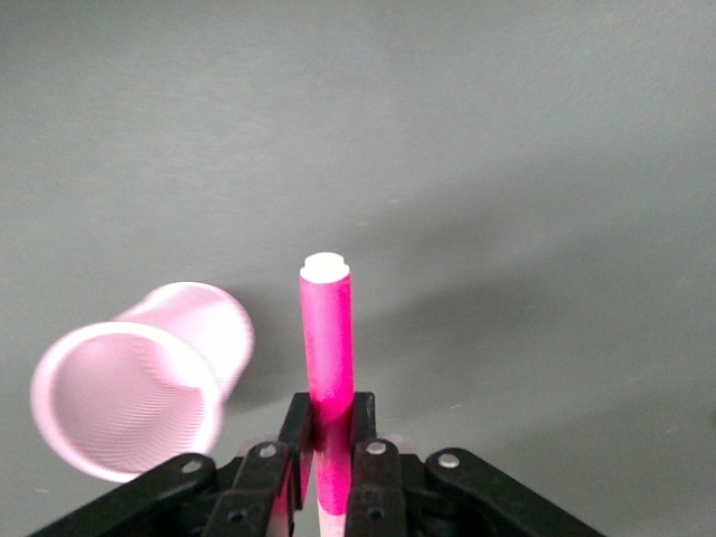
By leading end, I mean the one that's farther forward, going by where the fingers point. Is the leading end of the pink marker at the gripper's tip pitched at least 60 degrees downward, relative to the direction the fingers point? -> Yes
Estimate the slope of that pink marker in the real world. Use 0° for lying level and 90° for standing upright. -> 8 degrees
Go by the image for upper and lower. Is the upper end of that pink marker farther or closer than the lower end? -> Closer
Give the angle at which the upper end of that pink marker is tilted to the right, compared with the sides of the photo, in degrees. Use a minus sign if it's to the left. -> -2
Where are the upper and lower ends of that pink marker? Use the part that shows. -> 327,253 and 336,536
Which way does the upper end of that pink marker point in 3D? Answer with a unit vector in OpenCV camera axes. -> x=0.00, y=-0.94, z=-0.35
